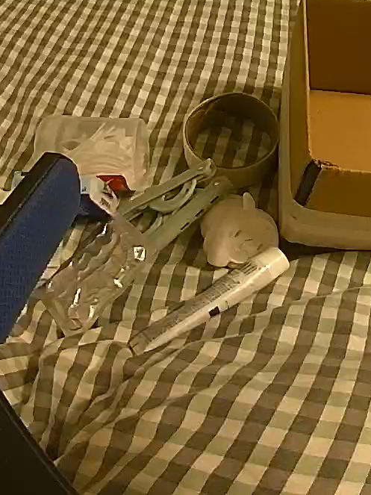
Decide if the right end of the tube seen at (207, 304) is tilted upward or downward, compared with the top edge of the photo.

up

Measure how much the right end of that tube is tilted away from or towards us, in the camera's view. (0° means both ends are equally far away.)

away by 6°

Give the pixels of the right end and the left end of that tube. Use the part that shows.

(283, 253) and (129, 349)

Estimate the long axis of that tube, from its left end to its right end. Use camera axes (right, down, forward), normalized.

x=0.84, y=-0.53, z=0.13

